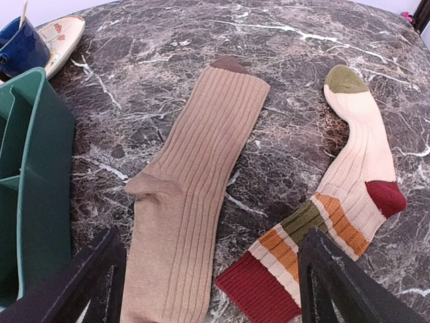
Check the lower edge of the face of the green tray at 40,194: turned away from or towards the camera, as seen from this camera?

Towards the camera.

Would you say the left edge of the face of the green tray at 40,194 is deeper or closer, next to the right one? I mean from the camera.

Closer.

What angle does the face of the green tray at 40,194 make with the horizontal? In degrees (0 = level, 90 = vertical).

83 degrees.

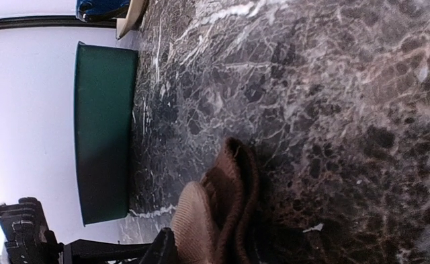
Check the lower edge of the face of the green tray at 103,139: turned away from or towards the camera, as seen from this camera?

Away from the camera.

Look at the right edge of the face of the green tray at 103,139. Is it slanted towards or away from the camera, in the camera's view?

Away from the camera.

